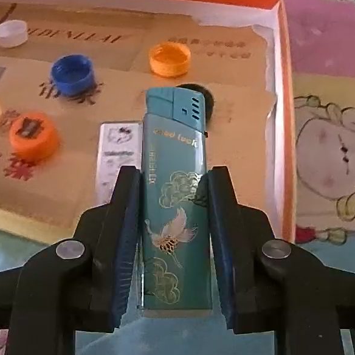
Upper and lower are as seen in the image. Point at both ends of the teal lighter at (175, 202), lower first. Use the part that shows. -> (174, 315) and (175, 87)
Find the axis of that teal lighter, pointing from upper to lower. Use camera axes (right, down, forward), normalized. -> x=0.00, y=0.93, z=-0.38
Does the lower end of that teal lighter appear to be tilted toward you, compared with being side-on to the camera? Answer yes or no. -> yes
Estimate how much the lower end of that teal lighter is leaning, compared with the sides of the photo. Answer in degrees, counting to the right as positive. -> 0
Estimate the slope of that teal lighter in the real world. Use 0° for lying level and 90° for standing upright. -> 11 degrees
